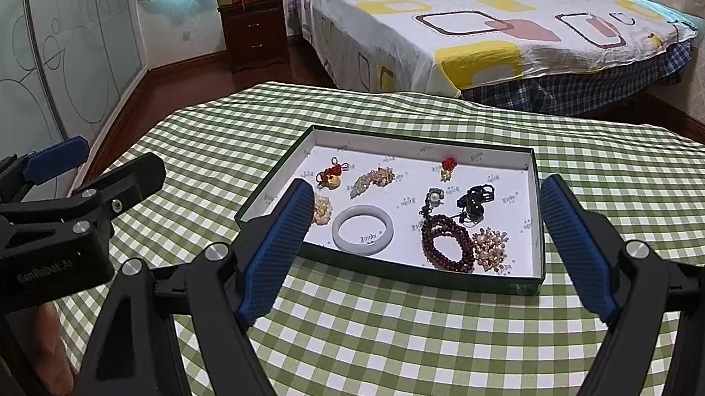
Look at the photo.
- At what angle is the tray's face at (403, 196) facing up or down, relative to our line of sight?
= 46° up
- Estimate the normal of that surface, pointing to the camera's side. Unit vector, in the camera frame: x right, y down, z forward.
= x=-0.13, y=-0.72, z=-0.69
